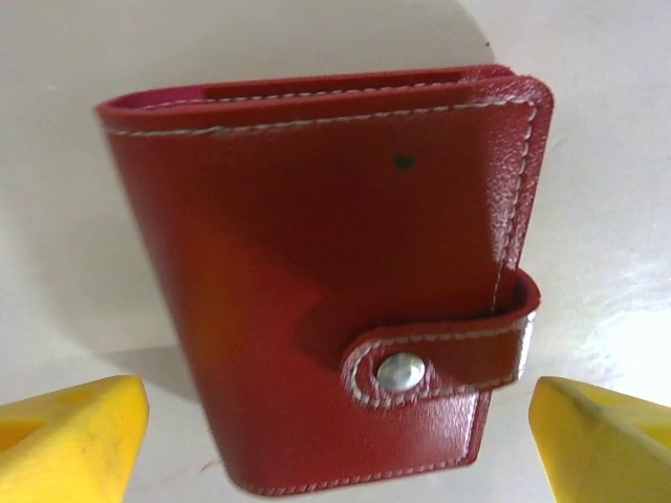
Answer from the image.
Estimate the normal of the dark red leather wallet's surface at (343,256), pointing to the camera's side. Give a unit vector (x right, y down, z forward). [0.07, 0.51, -0.86]
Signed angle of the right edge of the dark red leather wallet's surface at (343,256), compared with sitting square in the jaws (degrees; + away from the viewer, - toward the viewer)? 4
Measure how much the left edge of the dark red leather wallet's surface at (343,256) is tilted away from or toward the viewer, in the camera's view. 6° toward the viewer
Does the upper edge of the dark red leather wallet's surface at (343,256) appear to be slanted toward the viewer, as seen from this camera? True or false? True
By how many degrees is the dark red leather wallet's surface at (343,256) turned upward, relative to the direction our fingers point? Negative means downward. -4
